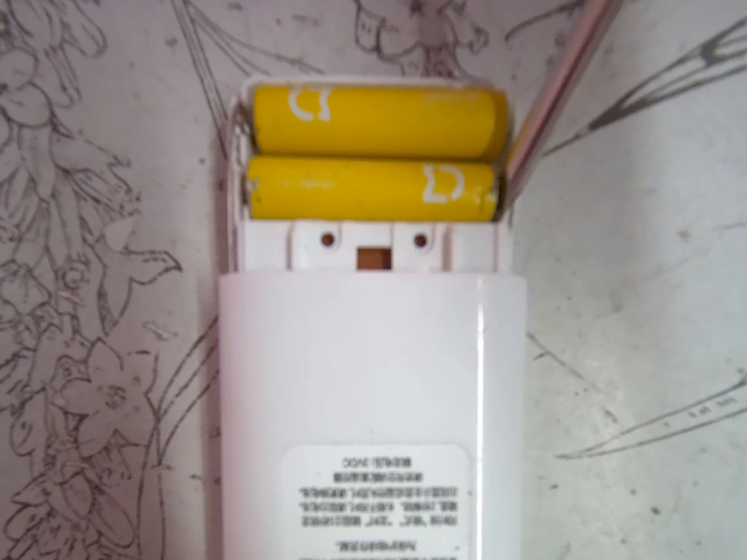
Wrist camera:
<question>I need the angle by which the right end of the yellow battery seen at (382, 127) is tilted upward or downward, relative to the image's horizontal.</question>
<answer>down by 6°</answer>
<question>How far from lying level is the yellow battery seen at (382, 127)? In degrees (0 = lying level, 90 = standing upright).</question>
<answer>3°</answer>
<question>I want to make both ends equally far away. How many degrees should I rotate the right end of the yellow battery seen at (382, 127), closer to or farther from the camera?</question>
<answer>turn it closer to the camera by 1°</answer>
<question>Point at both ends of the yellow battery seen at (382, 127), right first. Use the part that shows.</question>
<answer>(509, 141) and (253, 114)</answer>
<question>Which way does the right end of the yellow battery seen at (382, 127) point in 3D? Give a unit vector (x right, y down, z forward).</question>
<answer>[1.00, 0.08, 0.03]</answer>
